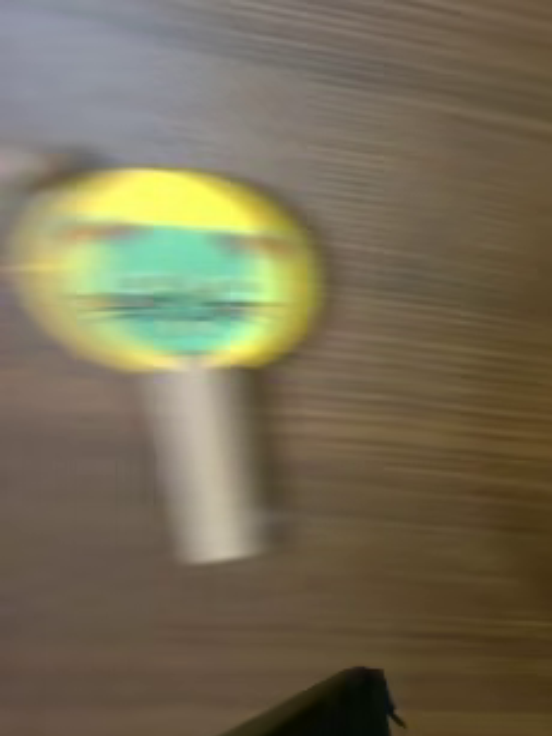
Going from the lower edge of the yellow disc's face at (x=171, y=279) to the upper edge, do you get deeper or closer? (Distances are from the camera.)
closer
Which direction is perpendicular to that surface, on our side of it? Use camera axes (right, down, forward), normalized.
x=-0.02, y=0.25, z=-0.97
